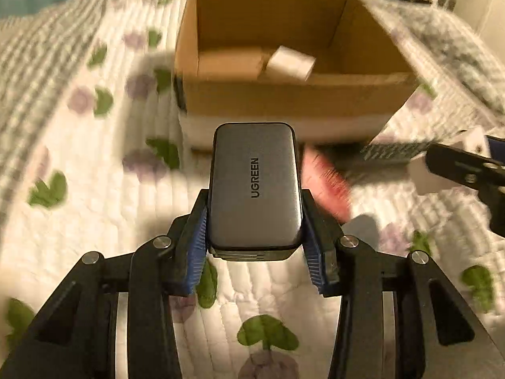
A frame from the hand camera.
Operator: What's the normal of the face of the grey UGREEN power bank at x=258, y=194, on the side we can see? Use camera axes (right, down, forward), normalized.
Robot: (-0.03, -0.39, -0.92)
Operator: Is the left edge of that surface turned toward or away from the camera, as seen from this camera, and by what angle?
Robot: away by 1 degree
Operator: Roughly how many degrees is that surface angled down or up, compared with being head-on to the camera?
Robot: up by 22 degrees
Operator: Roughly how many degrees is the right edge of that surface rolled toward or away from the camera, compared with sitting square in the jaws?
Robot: toward by 2 degrees
